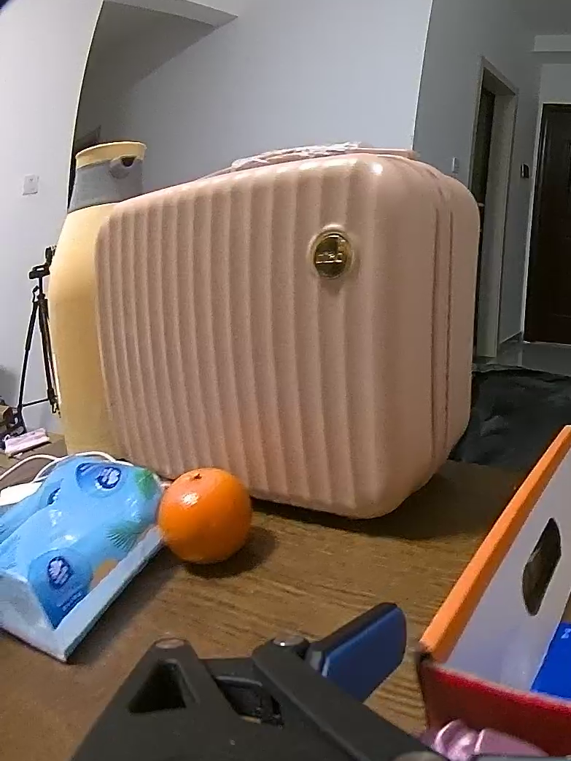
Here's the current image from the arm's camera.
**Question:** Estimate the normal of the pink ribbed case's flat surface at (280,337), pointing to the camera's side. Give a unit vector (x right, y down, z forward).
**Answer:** [-0.58, 0.25, -0.77]

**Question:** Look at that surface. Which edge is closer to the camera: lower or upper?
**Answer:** Upper.

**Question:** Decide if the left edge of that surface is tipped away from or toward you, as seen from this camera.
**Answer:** Away.

